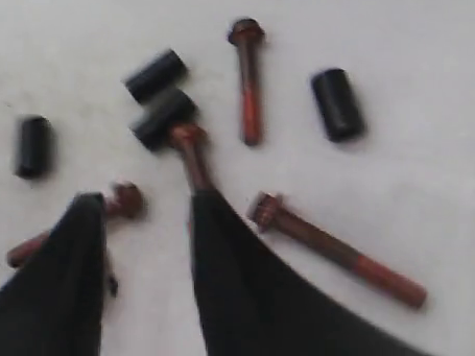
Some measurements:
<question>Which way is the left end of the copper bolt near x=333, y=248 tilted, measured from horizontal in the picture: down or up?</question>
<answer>Up</answer>
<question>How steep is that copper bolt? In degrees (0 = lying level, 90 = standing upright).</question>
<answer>2°</answer>
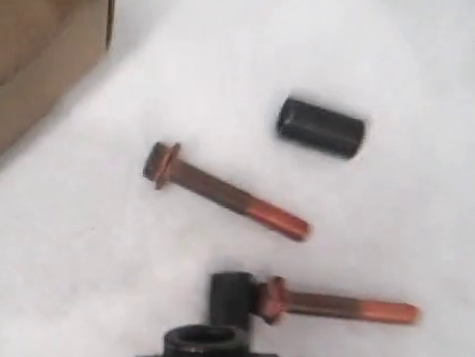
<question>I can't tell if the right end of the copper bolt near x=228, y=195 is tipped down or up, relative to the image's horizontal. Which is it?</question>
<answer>Down</answer>
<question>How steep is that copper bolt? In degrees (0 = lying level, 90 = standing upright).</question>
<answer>1°</answer>
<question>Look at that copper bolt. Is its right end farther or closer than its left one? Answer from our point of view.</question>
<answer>Farther</answer>
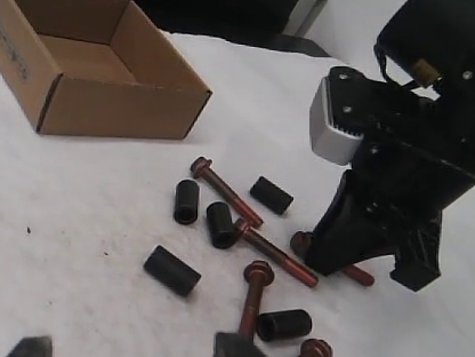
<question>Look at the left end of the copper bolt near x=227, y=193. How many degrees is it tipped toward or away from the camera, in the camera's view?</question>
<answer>15° away</answer>
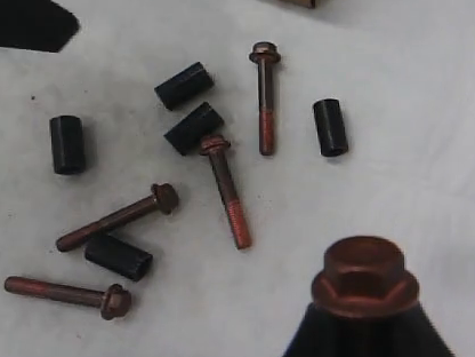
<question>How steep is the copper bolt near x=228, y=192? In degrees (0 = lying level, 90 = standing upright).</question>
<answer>0°</answer>
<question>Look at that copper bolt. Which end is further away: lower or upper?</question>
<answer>Upper</answer>
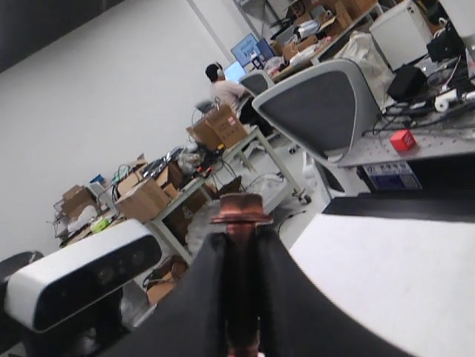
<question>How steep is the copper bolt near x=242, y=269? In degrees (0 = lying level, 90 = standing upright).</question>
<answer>47°</answer>
